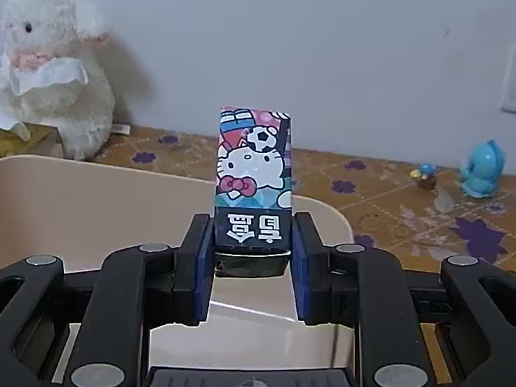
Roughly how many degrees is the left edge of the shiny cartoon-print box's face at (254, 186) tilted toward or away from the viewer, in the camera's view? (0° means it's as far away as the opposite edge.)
toward by 2°
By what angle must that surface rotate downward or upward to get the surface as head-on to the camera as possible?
turn it down by 29°
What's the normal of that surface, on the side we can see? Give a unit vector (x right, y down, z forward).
(0.03, -0.48, -0.88)
